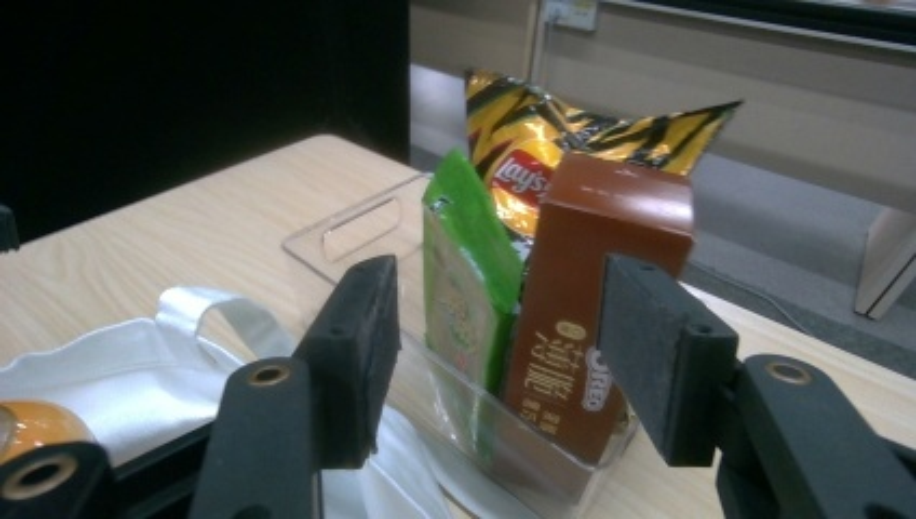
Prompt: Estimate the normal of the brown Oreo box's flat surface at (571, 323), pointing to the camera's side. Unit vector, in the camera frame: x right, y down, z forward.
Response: [-0.38, 0.53, -0.76]

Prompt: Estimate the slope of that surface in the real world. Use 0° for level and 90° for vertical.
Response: 87 deg

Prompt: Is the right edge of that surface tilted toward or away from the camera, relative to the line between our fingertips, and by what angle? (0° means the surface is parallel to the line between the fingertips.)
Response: toward by 23 deg

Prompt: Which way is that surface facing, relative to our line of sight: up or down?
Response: down

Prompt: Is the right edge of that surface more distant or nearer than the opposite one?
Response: nearer

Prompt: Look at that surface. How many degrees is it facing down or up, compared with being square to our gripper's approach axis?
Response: down by 17 deg

